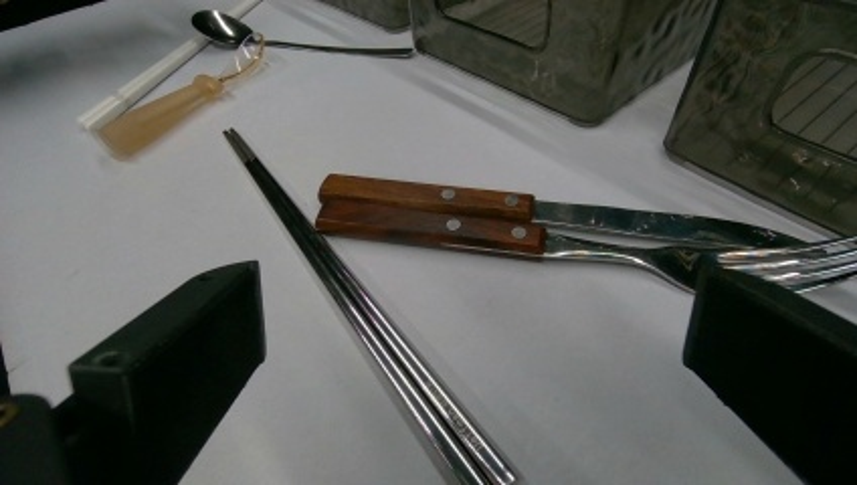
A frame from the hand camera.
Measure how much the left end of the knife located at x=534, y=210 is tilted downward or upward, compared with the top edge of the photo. 7° upward
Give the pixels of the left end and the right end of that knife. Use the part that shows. x=320, y=184 and x=803, y=243
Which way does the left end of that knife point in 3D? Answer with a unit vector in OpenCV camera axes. [-0.98, -0.14, 0.17]
